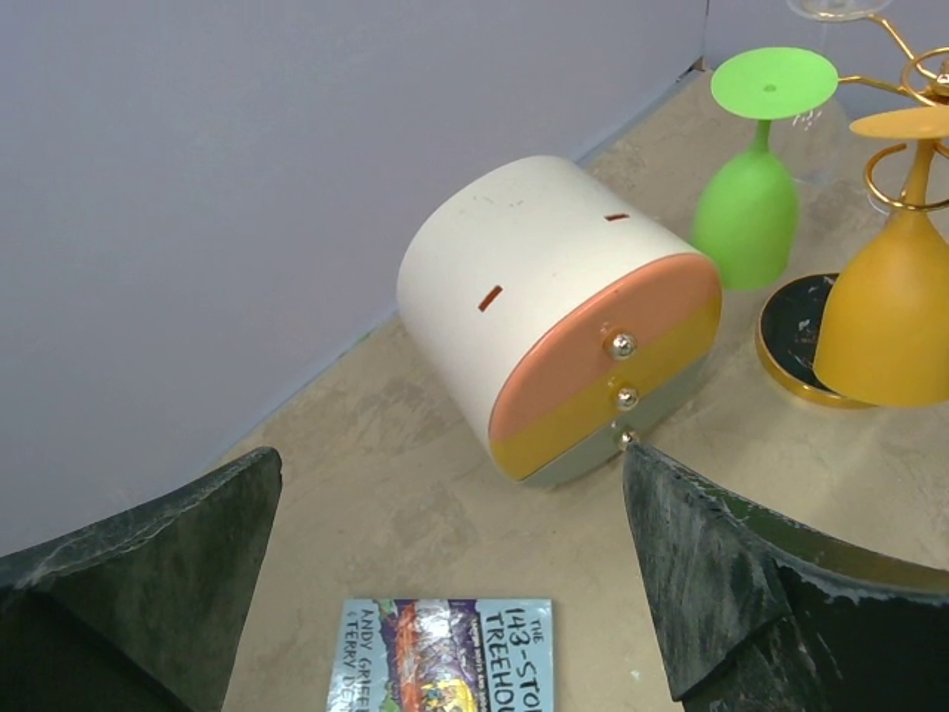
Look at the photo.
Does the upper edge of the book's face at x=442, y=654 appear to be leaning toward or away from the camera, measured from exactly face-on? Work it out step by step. Normal (right, down, forward): [-0.23, -0.56, -0.79]
Result: Away from the camera.
